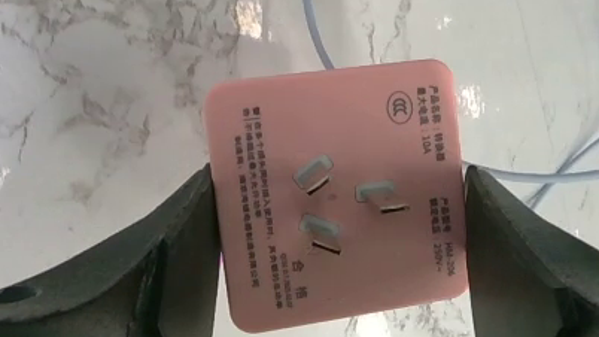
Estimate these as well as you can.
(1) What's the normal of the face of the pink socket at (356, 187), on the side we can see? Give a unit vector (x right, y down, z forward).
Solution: [0.08, 0.14, -0.99]
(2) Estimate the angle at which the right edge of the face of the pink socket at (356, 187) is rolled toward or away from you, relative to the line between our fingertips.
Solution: away by 10°
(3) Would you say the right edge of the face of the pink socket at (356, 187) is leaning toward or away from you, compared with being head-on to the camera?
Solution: away
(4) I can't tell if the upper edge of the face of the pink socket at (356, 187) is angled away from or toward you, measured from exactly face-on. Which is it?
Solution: toward
